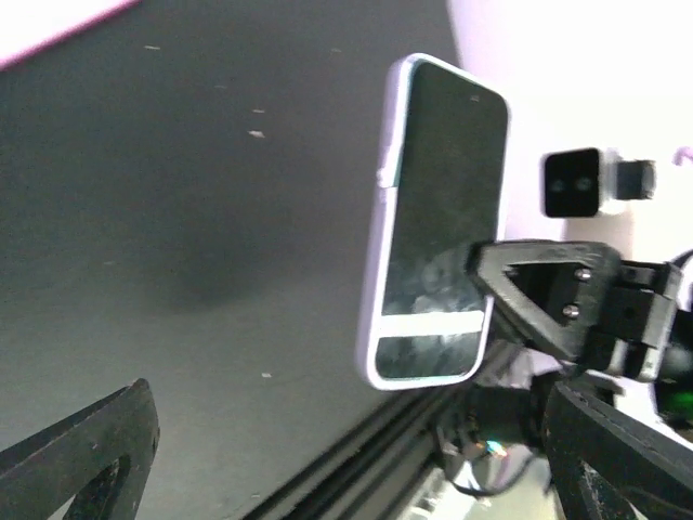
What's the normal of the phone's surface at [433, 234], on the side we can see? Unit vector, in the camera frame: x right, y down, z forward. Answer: (0.52, 0.08, -0.85)
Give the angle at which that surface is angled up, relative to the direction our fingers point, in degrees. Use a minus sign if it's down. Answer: 20
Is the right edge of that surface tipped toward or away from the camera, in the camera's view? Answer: Away from the camera
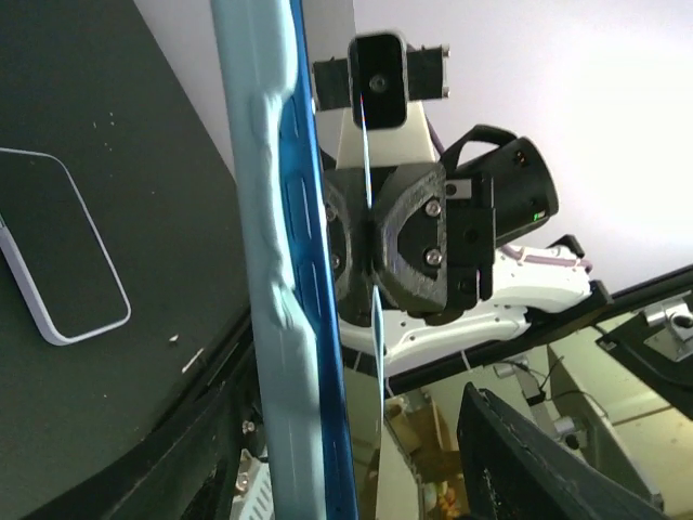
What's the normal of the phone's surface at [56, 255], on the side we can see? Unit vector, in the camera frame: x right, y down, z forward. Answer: (0.89, -0.38, -0.25)
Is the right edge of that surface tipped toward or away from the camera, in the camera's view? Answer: Away from the camera
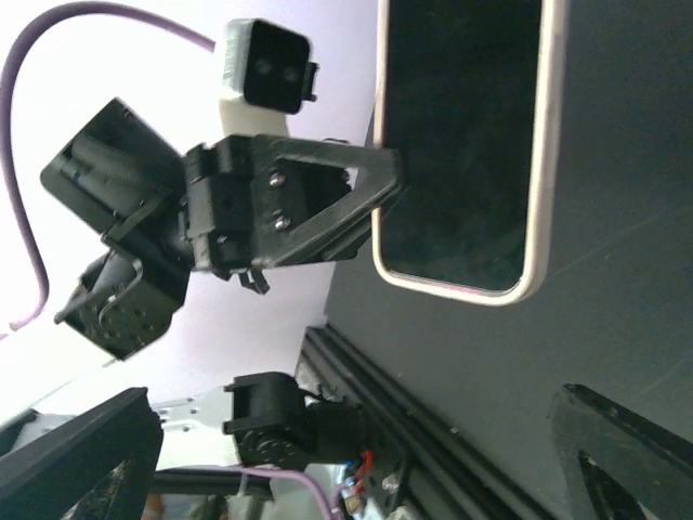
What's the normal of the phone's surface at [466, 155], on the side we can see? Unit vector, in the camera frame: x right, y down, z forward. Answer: (-0.81, 0.07, -0.58)
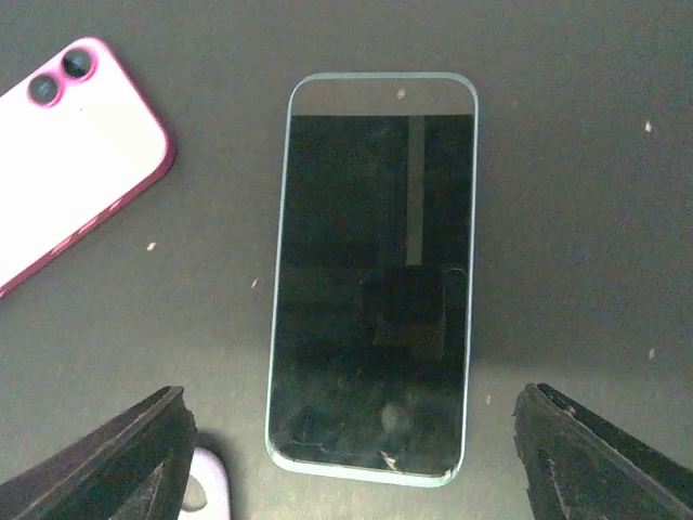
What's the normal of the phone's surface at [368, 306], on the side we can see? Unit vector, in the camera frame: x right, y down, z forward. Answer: (-0.15, -0.07, -0.99)
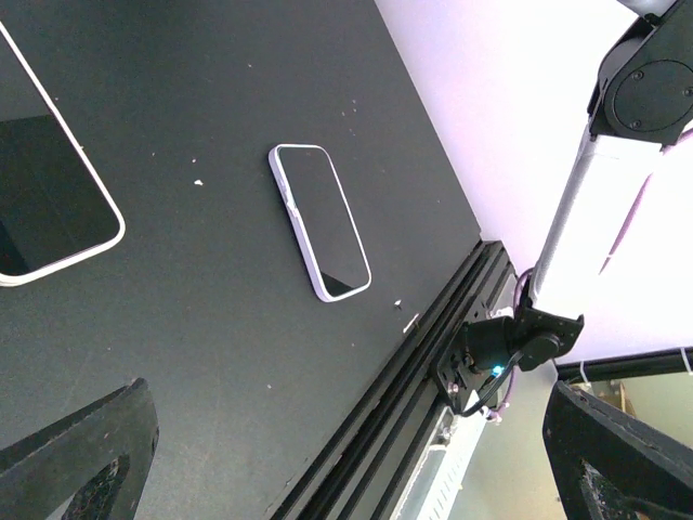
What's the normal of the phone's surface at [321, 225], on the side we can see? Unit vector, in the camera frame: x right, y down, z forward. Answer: (0.74, -0.27, -0.62)
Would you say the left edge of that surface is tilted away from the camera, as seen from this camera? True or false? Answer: False
